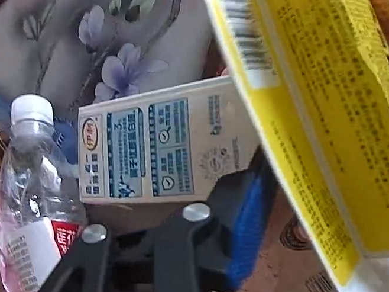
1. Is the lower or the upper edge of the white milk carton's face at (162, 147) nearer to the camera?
The lower edge.
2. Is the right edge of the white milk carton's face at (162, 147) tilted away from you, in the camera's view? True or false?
False.
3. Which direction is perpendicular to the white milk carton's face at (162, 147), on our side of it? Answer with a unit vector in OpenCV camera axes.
x=-0.53, y=-0.11, z=-0.84
